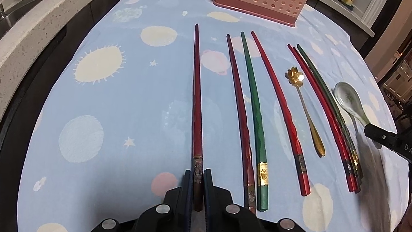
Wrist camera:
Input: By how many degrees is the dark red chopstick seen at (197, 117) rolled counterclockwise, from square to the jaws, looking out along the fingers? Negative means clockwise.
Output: 1
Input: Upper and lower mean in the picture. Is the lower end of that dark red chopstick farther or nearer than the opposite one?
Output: nearer
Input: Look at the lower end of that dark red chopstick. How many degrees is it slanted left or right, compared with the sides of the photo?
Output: right by 1°
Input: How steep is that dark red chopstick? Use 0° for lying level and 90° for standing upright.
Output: 1°
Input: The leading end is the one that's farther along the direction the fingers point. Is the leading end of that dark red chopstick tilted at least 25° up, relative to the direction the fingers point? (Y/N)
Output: Y
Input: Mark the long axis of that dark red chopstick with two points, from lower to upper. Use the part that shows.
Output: (198, 211) and (196, 24)
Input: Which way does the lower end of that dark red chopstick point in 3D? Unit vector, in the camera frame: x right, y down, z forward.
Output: [0.03, 0.84, -0.54]
